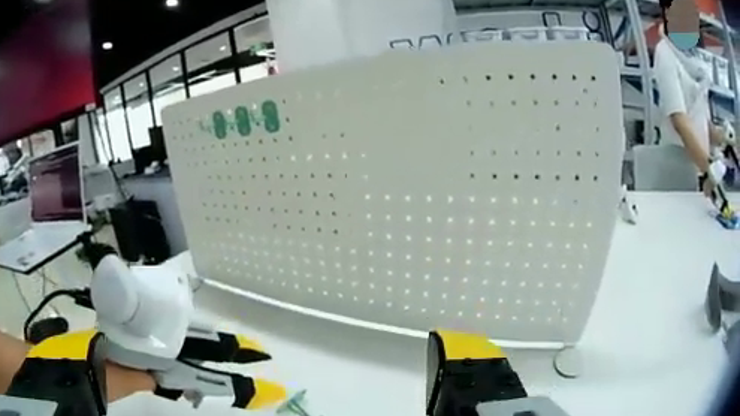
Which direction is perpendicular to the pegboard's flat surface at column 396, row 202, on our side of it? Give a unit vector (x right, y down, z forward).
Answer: x=-0.33, y=0.32, z=-0.89
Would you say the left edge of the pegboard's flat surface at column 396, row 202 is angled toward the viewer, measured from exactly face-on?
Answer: no
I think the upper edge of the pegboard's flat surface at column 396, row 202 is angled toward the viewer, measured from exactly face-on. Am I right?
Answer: yes
